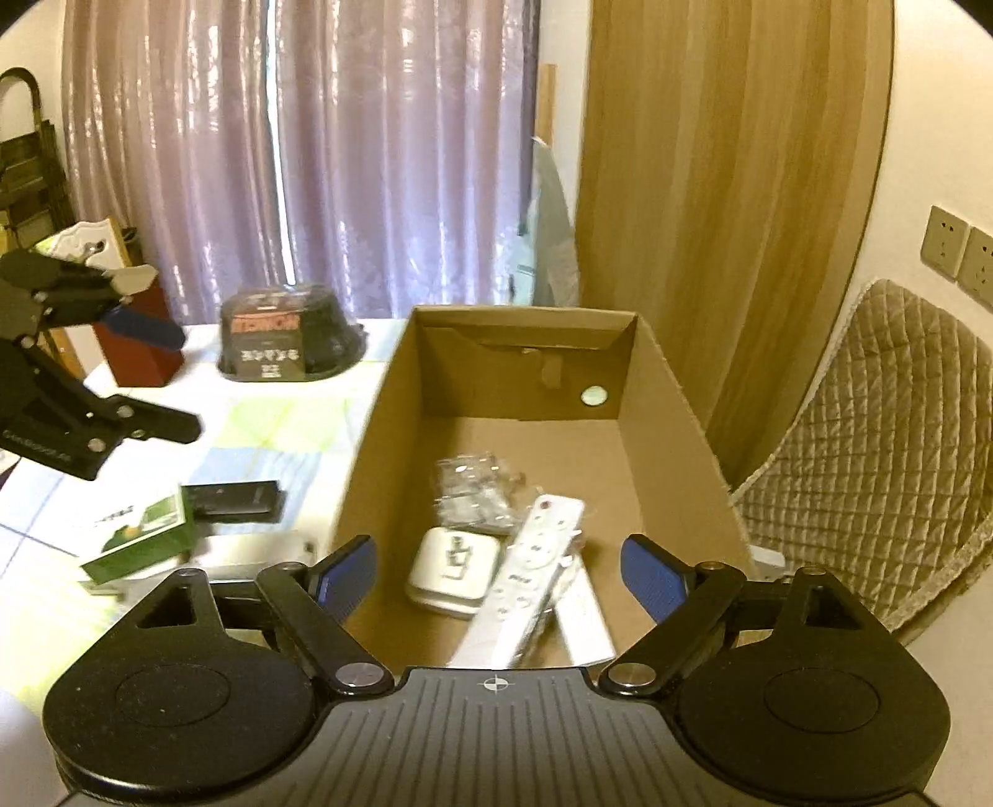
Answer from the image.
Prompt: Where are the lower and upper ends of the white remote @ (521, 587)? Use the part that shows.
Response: (472, 679) and (567, 493)

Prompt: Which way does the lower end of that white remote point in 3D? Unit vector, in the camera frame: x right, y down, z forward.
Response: x=-0.45, y=0.69, z=-0.56

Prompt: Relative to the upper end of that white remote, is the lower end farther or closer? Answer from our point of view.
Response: Closer

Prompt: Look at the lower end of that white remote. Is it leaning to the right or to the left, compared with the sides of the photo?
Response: To the left

